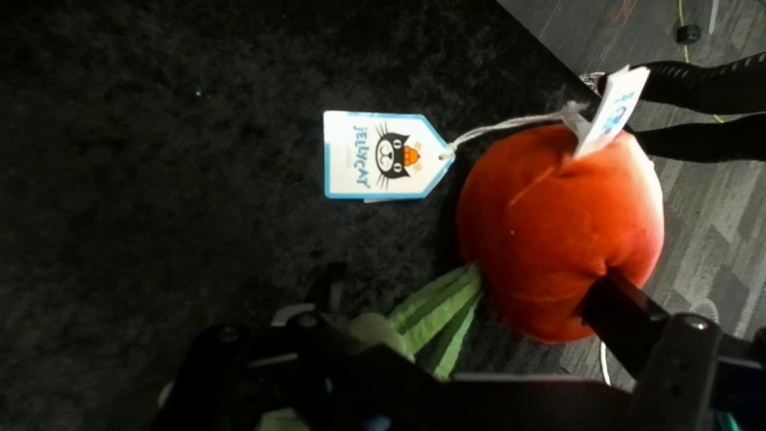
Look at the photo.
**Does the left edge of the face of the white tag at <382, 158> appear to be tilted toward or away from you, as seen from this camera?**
Toward me.

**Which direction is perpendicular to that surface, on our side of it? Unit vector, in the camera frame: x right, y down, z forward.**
x=0.43, y=0.03, z=-0.90

